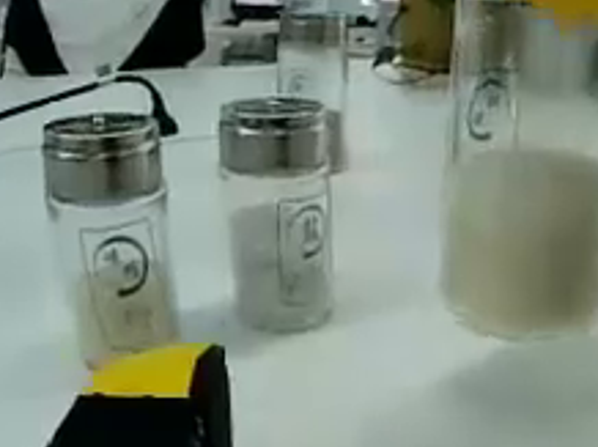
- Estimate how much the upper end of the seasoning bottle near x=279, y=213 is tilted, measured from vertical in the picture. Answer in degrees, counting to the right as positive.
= -1
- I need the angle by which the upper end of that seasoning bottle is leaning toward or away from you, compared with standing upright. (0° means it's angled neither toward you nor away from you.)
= Away by 4°.
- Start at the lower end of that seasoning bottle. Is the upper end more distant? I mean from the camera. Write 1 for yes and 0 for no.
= 0
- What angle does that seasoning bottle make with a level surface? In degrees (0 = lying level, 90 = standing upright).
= 85°.
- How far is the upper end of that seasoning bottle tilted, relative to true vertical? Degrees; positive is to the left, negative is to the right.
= -2
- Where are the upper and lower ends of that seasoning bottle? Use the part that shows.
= x=281, y=97 and x=284, y=330
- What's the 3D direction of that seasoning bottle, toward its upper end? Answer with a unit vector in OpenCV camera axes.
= x=0.00, y=-0.96, z=-0.30
